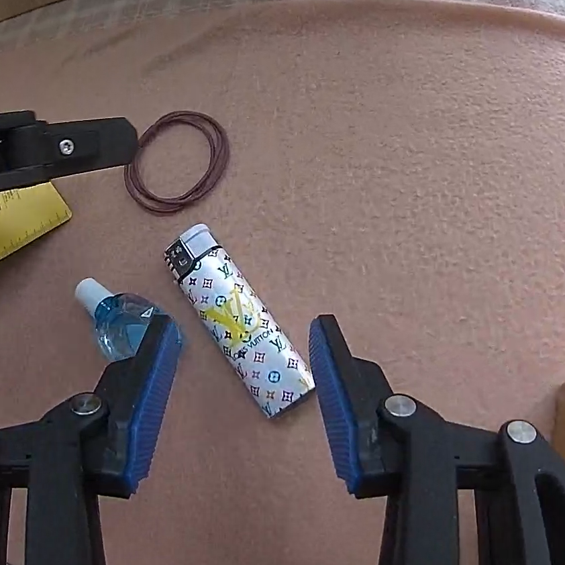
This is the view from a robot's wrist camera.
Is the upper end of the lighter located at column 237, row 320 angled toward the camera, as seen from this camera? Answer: nope
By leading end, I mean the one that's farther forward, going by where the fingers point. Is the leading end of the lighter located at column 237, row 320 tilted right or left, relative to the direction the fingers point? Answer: left
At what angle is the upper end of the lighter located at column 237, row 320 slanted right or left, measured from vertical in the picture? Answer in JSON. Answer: {"direction": "left", "degrees": 32}
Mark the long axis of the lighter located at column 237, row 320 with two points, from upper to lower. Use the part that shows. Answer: column 183, row 232 and column 293, row 405
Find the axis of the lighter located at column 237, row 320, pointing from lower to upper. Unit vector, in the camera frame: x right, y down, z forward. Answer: x=-0.55, y=-0.79, z=0.27
